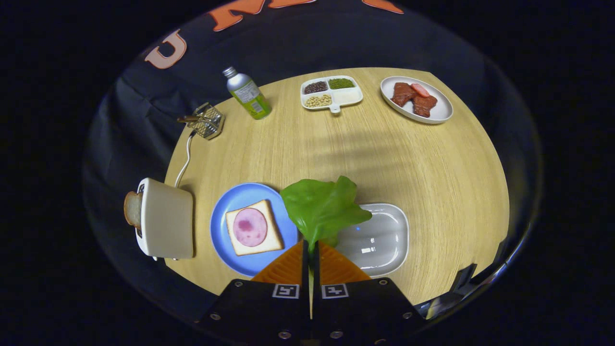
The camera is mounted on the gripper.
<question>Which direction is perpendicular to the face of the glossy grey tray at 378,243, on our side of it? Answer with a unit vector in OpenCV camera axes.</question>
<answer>(-0.28, -0.32, -0.91)</answer>
